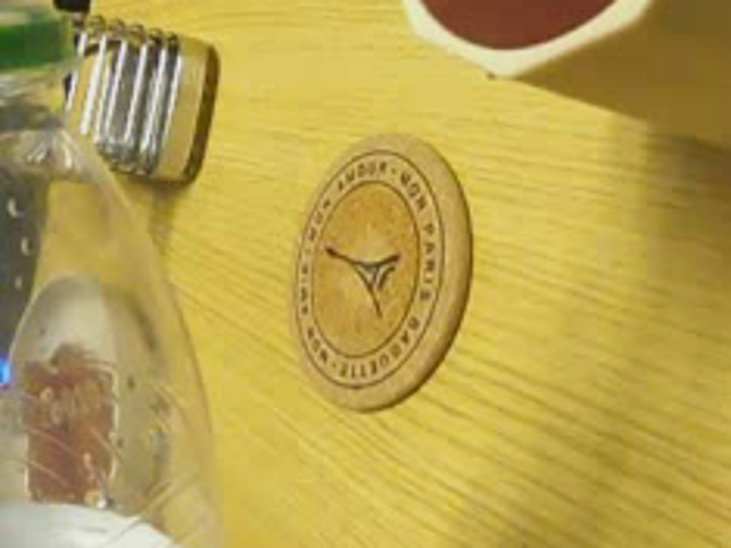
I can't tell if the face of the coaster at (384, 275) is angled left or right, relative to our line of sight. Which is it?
left

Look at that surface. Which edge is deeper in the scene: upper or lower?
the upper edge

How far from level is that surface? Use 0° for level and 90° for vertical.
2°

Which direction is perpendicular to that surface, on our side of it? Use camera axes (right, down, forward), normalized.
(-0.79, -0.19, -0.59)

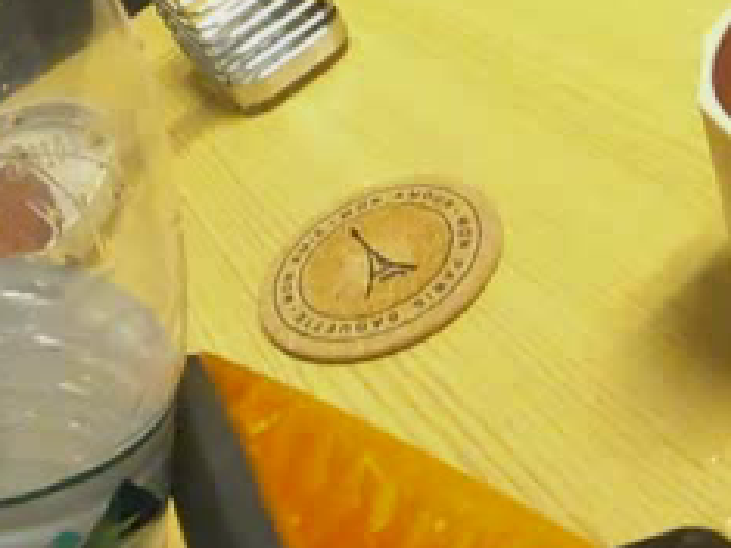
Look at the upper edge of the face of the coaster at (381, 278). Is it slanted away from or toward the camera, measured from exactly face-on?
away from the camera

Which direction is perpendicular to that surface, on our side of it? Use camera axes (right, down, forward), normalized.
(-0.33, -0.66, -0.68)

